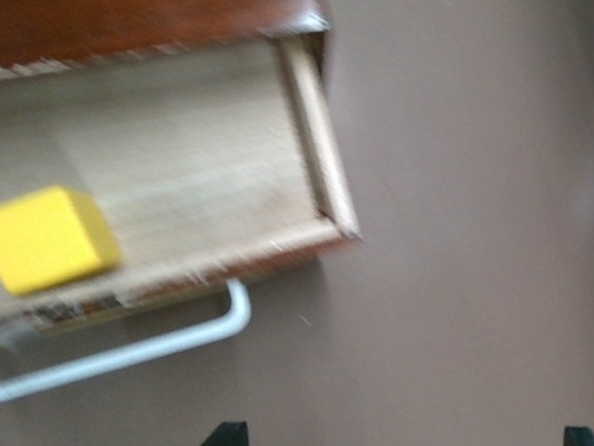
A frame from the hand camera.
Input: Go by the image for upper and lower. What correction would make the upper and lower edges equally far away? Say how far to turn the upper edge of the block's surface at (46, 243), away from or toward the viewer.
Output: Turn it toward the viewer by 1 degree.
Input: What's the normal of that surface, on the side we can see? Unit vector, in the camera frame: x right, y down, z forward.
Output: [-0.02, -0.05, -1.00]
